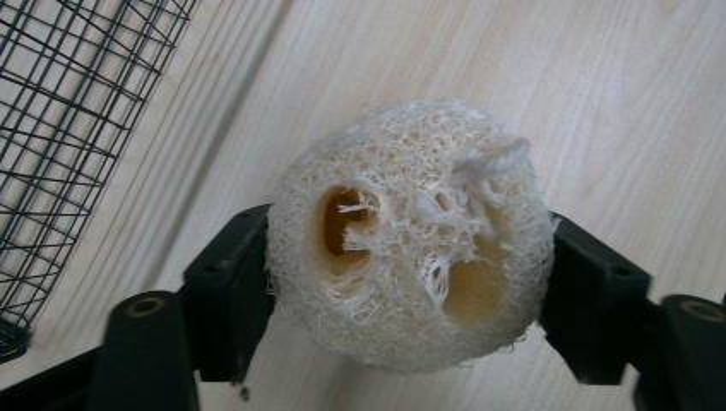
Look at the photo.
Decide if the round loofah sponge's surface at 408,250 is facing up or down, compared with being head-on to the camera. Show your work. Normal (right, down, forward): x=-0.06, y=0.16, z=-0.98
Result: Down.
